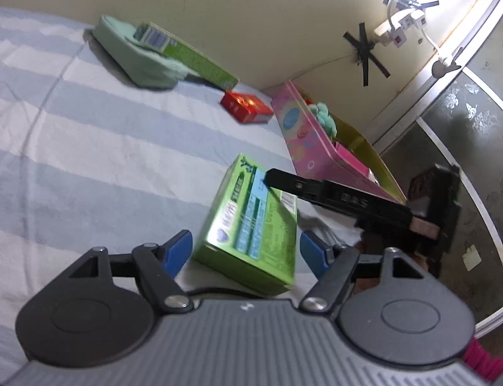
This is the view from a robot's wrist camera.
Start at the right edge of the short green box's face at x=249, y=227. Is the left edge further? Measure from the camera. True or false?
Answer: False
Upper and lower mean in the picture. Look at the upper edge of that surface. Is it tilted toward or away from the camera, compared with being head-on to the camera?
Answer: Away
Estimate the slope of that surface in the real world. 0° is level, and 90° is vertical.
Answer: 3°
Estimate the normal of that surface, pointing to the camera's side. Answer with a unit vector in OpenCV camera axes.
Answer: x=0.54, y=-0.61, z=-0.58
